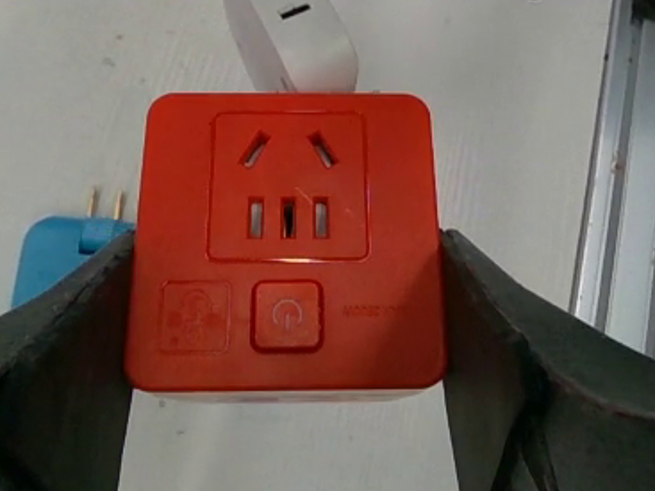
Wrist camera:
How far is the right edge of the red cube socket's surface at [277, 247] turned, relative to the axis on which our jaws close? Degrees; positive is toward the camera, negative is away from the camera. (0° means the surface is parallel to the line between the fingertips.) -1
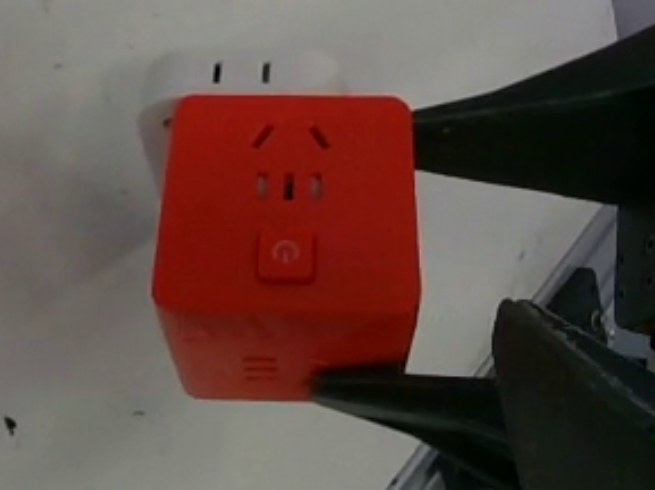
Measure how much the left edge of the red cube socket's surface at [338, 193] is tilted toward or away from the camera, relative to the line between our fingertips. 2° away from the camera
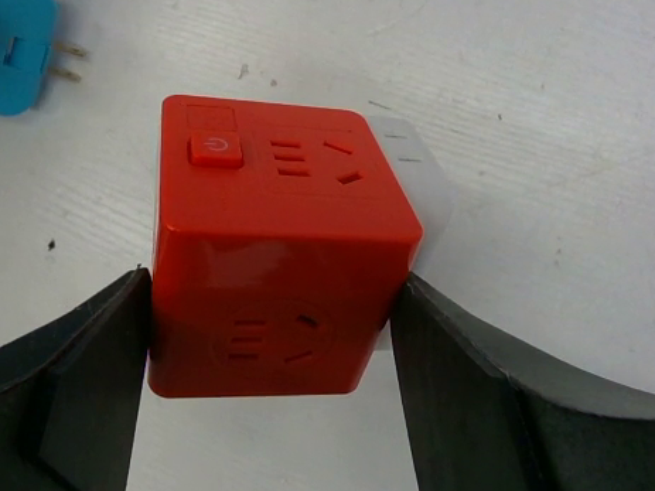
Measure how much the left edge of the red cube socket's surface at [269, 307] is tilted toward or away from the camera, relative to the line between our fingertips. 8° toward the camera
